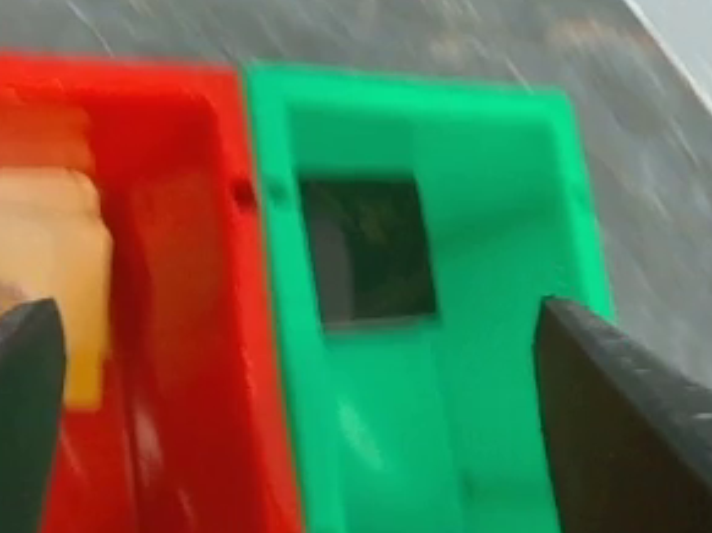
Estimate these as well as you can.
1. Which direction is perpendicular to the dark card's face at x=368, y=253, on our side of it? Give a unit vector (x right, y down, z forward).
x=0.53, y=-0.17, z=-0.83
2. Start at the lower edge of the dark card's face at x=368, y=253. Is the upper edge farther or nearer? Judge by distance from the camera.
Farther
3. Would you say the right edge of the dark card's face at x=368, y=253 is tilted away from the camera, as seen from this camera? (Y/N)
Y
